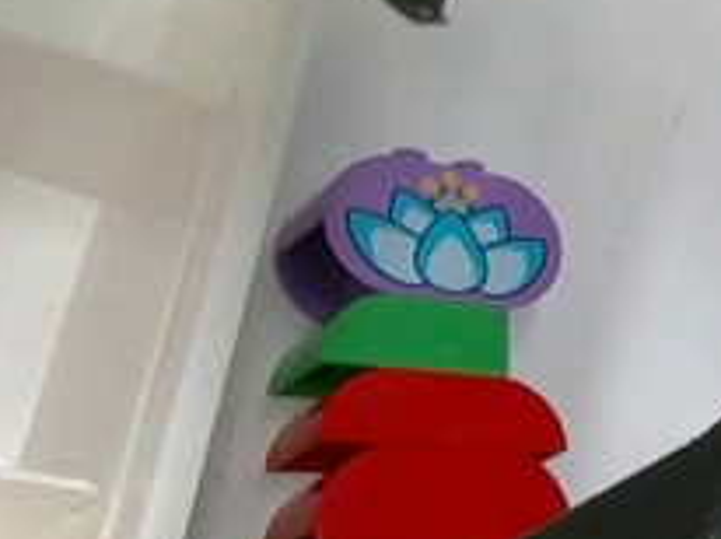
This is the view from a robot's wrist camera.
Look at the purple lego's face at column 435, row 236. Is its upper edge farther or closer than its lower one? Farther.
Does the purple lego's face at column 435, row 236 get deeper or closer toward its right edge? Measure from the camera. Deeper.
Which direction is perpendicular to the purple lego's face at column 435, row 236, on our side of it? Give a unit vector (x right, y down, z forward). [0.37, -0.33, -0.87]
